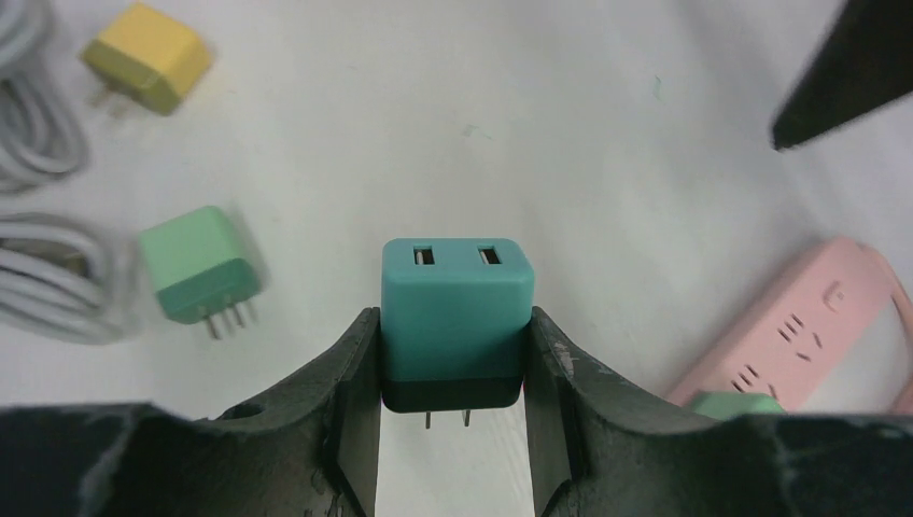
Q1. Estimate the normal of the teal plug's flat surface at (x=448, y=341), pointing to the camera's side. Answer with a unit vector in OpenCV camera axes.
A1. x=0.11, y=0.37, z=-0.92

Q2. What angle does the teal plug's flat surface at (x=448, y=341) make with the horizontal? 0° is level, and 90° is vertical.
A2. 37 degrees.

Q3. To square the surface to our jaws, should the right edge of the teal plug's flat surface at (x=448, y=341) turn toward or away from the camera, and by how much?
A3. Turn it toward the camera by 7 degrees.

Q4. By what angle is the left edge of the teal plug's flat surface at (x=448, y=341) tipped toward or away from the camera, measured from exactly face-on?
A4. Toward by 7 degrees.

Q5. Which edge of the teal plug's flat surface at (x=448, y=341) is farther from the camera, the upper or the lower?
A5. Lower.

